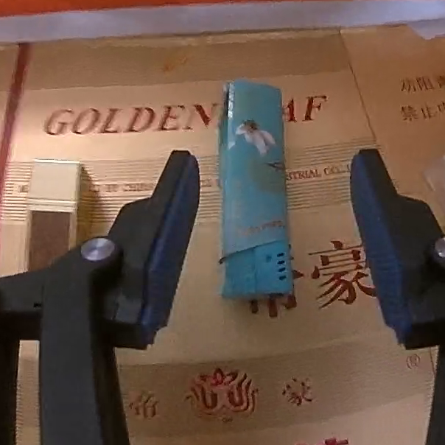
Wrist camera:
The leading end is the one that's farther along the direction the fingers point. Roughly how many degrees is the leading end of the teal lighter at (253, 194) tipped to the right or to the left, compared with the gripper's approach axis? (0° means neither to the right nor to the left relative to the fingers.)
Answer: 4° left
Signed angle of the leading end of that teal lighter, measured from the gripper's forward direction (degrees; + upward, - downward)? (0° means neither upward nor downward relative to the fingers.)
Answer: 34
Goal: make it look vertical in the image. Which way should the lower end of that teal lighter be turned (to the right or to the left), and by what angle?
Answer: turn it 3° left
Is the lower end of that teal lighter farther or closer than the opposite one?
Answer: closer
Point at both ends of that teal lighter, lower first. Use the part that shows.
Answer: (259, 308) and (248, 79)
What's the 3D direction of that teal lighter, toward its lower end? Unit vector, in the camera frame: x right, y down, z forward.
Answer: (0.01, 0.95, -0.32)
